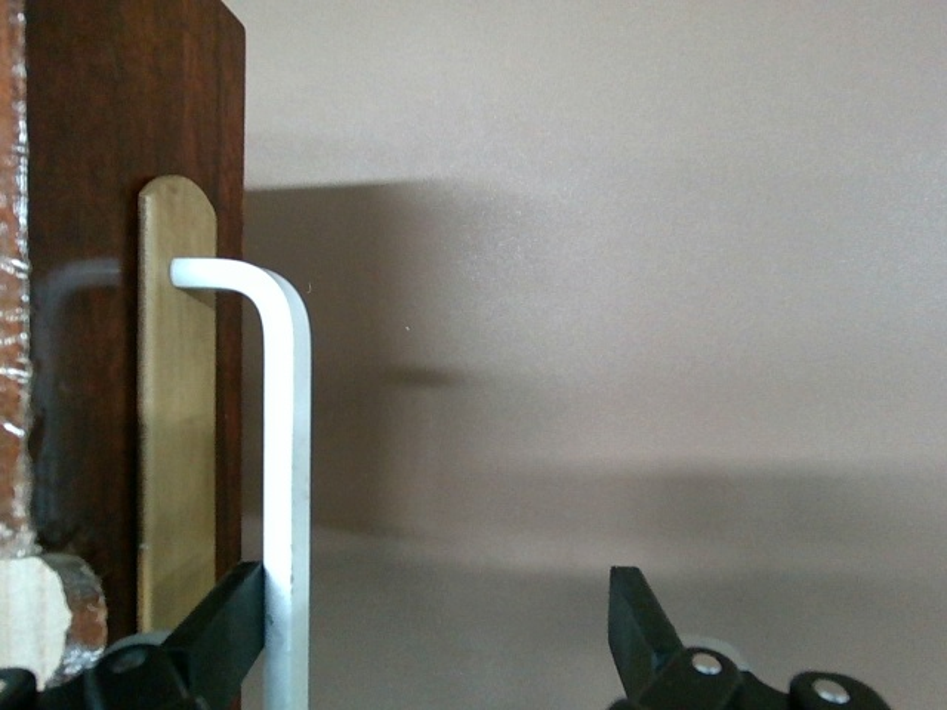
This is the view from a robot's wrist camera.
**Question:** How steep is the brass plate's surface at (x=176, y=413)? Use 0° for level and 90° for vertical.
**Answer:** 85 deg

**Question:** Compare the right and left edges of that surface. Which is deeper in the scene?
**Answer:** right

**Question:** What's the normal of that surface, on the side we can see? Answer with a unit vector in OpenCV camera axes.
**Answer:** [0.96, -0.04, -0.27]

